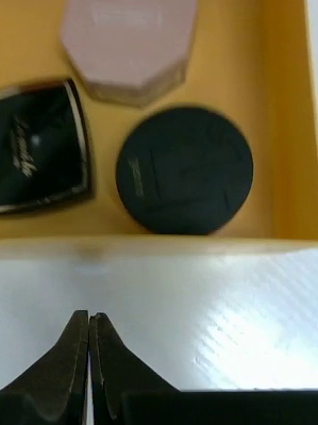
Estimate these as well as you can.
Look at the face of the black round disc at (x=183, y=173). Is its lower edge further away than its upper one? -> No
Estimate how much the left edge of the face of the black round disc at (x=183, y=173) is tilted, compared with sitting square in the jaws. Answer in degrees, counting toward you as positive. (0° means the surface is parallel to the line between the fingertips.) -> -10
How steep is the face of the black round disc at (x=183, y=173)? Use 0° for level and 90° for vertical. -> 0°
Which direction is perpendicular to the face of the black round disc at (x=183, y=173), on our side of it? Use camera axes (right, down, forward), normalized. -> [-0.02, -0.19, -0.98]
